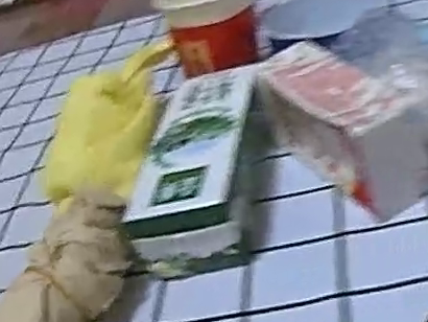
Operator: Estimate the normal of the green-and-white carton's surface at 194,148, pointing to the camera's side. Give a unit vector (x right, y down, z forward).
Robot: [-0.32, -0.79, -0.52]
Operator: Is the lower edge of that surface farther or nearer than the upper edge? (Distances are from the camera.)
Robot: Nearer.
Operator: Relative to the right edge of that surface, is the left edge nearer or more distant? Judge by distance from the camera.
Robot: More distant.
